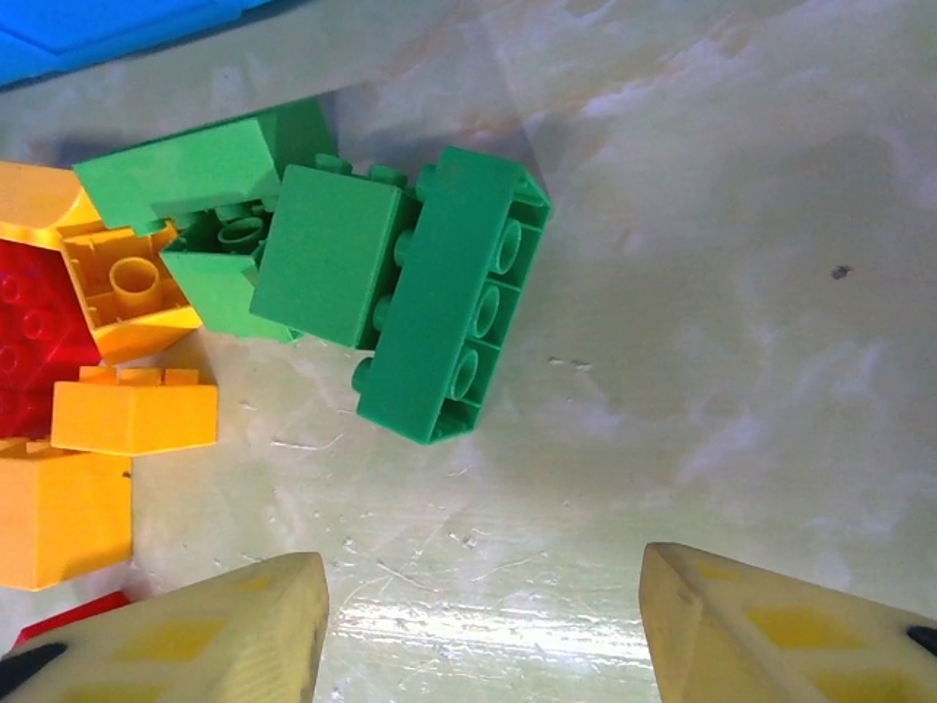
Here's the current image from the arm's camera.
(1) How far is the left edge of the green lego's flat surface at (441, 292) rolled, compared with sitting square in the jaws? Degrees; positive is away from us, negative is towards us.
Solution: 18
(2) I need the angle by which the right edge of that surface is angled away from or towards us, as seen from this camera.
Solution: 22 degrees towards
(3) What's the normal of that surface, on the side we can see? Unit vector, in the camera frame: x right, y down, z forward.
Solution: [-0.33, -0.03, -0.94]
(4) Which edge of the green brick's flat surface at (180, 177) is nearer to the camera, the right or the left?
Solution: right
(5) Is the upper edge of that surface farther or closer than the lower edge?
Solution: closer
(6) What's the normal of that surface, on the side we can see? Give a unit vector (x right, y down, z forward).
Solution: [-0.25, 0.48, -0.84]
